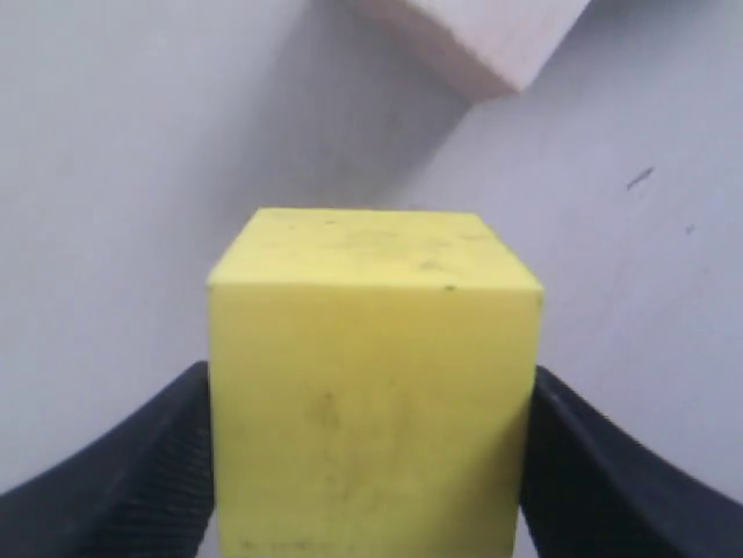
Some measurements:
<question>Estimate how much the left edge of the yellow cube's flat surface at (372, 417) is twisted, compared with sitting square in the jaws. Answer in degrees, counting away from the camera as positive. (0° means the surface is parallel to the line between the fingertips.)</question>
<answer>-3</answer>
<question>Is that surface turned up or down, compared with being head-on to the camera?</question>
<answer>down</answer>
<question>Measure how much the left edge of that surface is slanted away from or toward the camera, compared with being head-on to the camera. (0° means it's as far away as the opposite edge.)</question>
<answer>4 degrees toward the camera</answer>
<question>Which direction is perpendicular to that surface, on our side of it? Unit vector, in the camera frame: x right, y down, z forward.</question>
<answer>(0.06, 0.28, -0.96)</answer>
